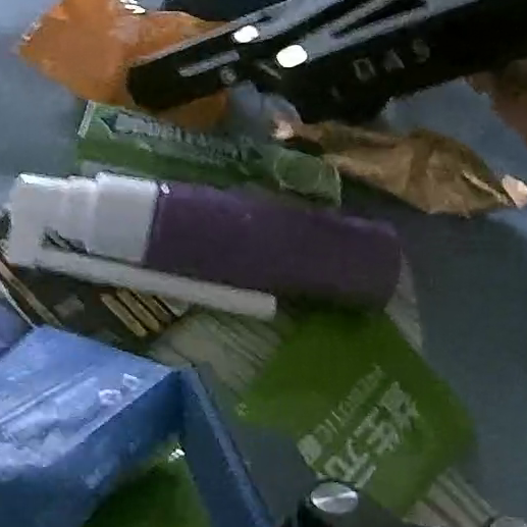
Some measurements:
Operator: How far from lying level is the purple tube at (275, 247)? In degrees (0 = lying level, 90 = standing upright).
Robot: 4°
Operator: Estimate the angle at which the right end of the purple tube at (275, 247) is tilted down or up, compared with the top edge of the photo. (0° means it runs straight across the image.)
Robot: down by 12°
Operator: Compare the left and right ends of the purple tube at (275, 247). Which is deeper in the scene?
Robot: right
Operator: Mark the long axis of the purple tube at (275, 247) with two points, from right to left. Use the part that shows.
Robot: (400, 274) and (150, 220)
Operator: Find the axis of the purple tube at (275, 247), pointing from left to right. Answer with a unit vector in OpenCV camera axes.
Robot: x=0.91, y=0.19, z=0.36
